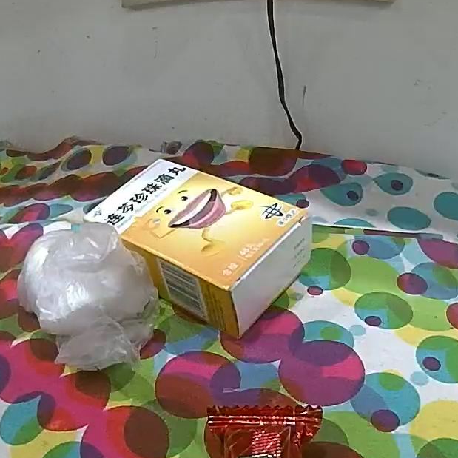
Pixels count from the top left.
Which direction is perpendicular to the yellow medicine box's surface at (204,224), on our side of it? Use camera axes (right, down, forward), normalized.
x=-0.12, y=-0.75, z=-0.65
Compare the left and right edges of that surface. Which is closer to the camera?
the right edge
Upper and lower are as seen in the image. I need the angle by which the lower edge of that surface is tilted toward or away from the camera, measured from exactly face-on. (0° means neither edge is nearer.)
50° toward the camera
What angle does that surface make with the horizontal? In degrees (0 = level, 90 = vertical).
10°
